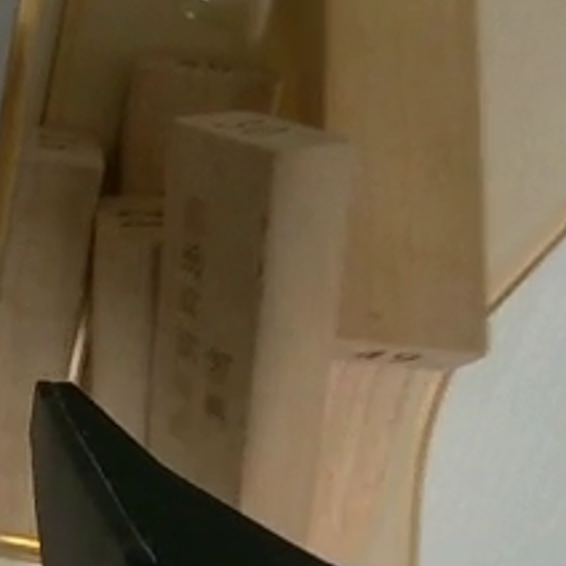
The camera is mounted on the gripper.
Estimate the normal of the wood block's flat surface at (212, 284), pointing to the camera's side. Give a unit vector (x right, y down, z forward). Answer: (-0.77, 0.07, -0.63)
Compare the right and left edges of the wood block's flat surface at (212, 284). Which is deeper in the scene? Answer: the left edge
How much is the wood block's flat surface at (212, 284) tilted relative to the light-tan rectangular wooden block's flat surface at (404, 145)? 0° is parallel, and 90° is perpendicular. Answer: 76 deg
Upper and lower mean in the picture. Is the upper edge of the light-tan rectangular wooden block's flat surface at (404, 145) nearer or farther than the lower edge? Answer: farther
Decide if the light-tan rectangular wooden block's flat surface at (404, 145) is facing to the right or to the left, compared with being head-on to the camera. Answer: to the right
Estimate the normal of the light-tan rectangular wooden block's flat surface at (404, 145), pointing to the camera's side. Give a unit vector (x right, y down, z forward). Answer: (0.40, -0.19, -0.90)
